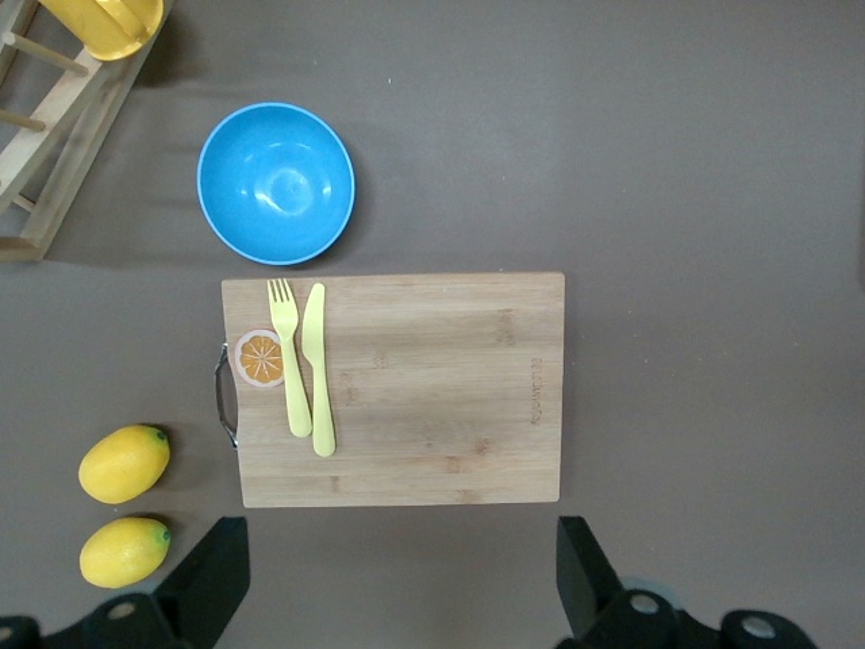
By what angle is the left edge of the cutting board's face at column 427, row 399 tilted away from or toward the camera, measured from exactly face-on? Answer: 1 degree away
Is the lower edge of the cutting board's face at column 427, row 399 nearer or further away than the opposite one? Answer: Further away
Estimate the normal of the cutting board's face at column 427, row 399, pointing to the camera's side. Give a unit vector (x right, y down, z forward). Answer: [0.00, 0.17, -0.99]
